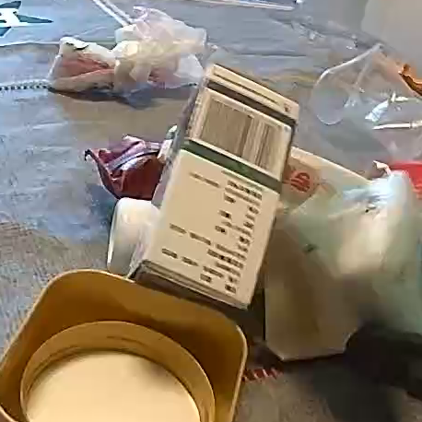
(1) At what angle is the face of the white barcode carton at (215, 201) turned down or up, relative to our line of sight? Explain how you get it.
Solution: Normal (right, down, forward): (0.31, -0.30, -0.91)
Result: 19 deg up
